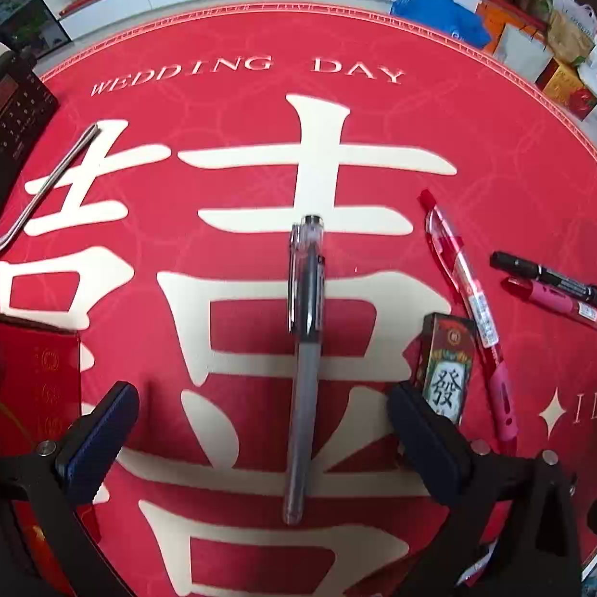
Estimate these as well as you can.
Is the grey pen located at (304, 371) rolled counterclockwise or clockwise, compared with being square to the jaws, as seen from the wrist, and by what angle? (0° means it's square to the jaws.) 2 deg CW
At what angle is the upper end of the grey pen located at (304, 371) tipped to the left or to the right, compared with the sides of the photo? 3 deg right
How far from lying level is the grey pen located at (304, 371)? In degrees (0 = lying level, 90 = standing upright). 2 deg
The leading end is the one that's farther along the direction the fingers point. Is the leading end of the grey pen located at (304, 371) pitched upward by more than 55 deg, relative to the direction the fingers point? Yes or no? Yes
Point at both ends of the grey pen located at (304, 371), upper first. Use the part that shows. (307, 215) and (293, 524)
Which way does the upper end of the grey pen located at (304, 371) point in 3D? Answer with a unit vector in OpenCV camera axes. x=0.02, y=-0.99, z=0.17
